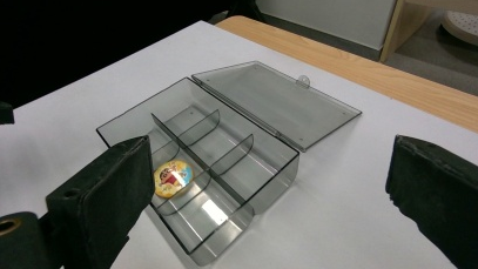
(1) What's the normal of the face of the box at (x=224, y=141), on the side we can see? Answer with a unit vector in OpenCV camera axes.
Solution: [-0.11, -0.67, -0.74]
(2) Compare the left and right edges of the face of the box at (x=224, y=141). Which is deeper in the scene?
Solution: left
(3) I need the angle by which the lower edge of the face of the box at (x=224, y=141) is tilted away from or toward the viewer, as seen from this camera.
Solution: toward by 41°
